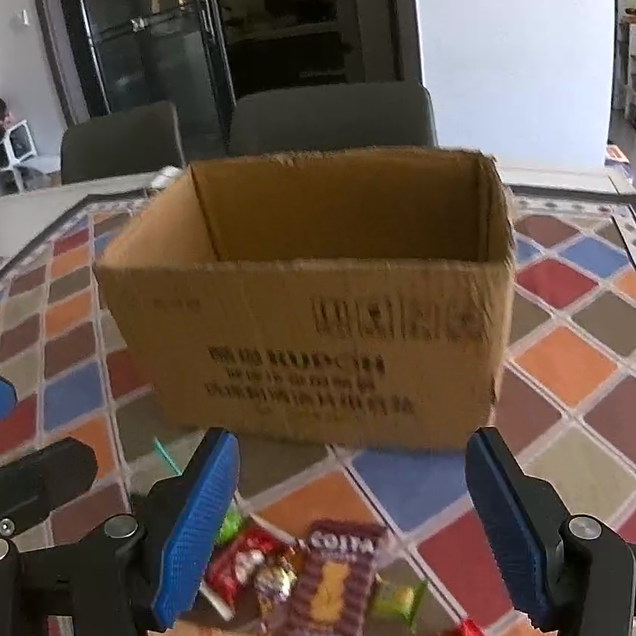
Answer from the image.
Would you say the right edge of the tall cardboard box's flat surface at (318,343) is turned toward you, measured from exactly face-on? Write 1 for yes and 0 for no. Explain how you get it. Normal (right, down, forward): [-0.23, 0.67, -0.71]
Result: 1
